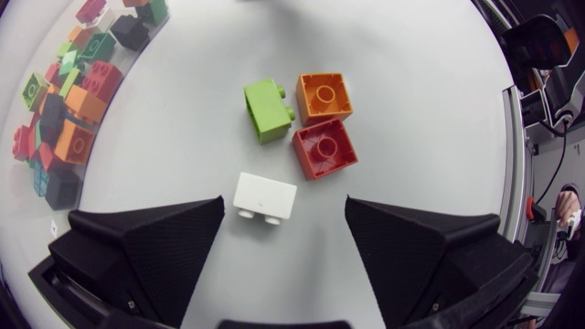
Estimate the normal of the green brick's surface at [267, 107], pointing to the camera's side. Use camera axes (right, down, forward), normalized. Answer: x=0.14, y=-0.12, z=-0.98
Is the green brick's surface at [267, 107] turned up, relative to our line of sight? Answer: yes
